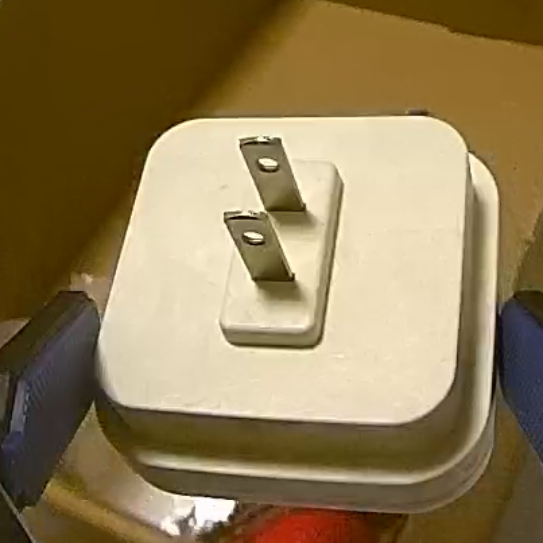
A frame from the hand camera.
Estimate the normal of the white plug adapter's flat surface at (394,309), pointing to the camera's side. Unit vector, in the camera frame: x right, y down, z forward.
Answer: x=-0.20, y=-0.51, z=-0.84
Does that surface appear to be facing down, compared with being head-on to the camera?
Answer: No
